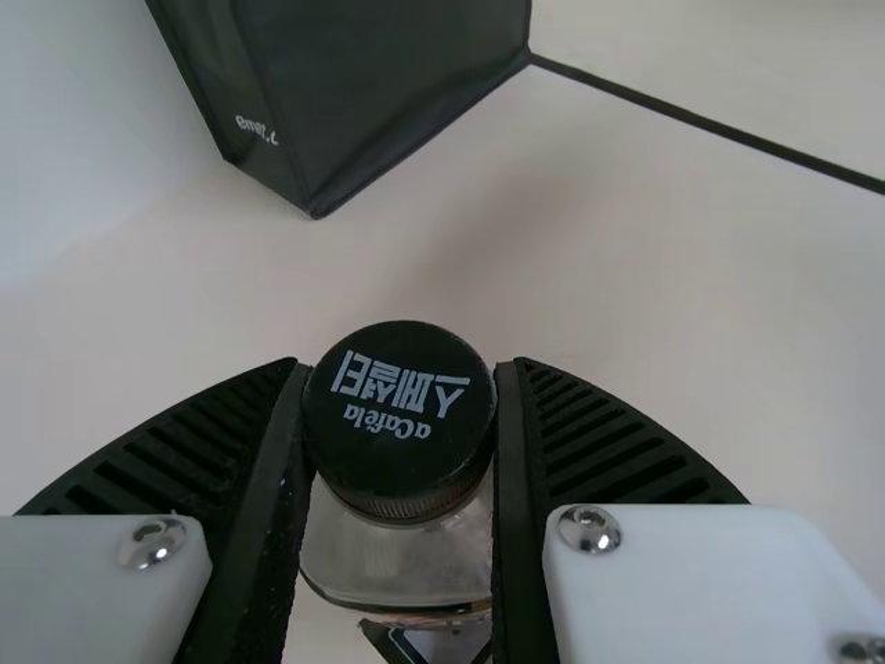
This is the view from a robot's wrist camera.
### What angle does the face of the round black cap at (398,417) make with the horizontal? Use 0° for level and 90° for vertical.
2 deg

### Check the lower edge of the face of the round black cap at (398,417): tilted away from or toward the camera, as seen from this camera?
toward

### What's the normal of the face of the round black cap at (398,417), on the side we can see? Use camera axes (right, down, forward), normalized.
x=-0.05, y=-0.57, z=-0.82

